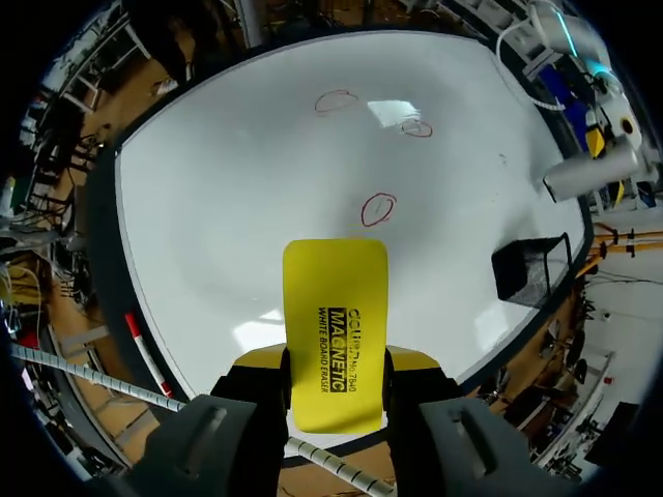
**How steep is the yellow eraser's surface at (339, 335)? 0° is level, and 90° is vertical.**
6 degrees

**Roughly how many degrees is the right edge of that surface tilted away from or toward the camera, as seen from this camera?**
0 degrees

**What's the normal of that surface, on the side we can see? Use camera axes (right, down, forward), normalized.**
(-0.04, -0.10, -0.99)

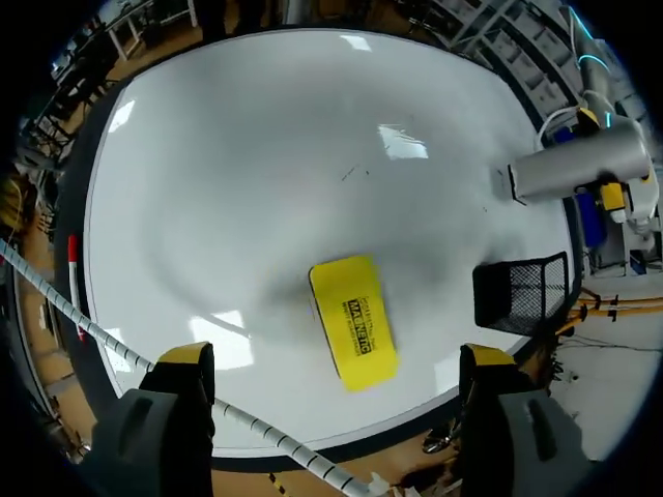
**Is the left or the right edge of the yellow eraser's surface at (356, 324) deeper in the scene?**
right

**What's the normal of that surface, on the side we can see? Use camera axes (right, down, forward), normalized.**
(0.10, -0.09, -0.99)

